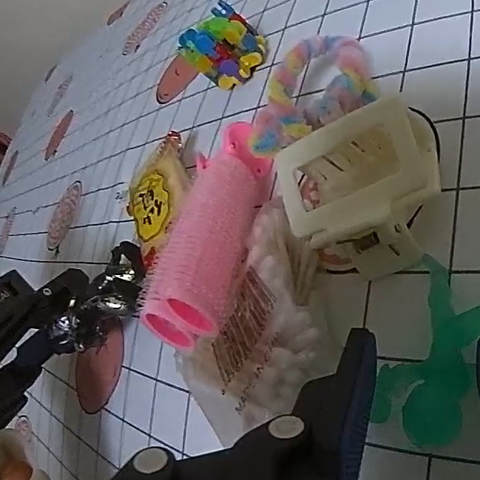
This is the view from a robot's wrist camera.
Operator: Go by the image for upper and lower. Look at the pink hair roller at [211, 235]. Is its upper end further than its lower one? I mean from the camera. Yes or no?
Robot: yes
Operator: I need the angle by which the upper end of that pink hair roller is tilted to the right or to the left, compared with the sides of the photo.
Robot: to the right by 22°
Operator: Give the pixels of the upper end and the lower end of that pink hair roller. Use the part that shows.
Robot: [259, 128] and [170, 344]
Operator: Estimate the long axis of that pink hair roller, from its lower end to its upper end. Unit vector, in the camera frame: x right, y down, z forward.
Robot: [0.22, -0.64, 0.74]
